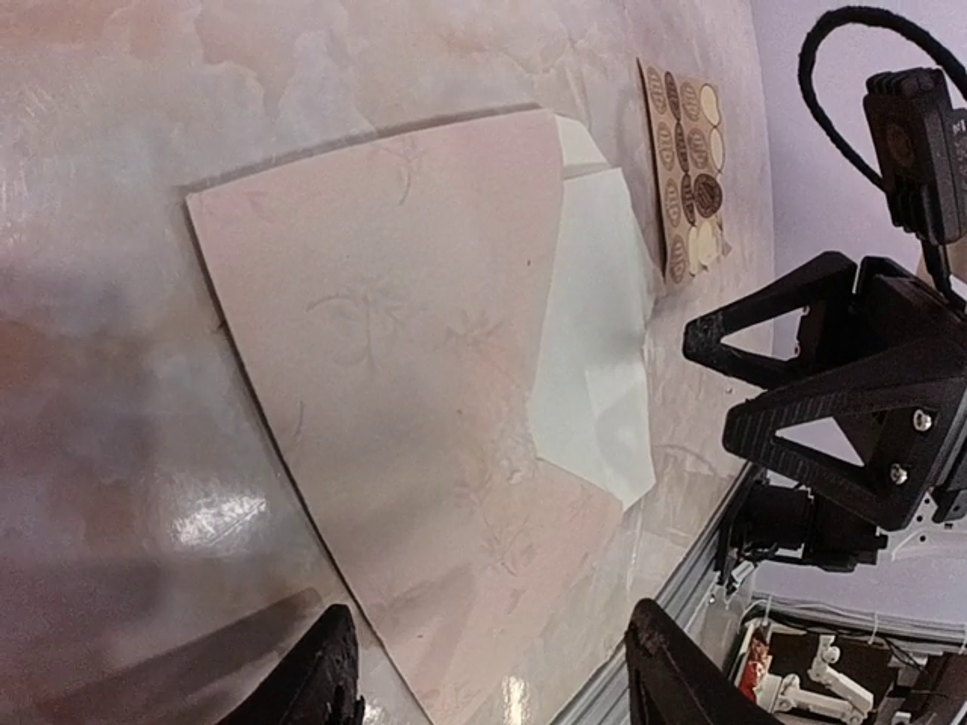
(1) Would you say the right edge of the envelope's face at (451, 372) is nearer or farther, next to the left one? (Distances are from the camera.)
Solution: farther
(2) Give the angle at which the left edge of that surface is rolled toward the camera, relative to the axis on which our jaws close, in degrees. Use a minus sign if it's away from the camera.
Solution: 52
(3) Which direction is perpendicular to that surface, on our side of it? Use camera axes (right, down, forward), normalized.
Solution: [0.78, 0.08, -0.62]
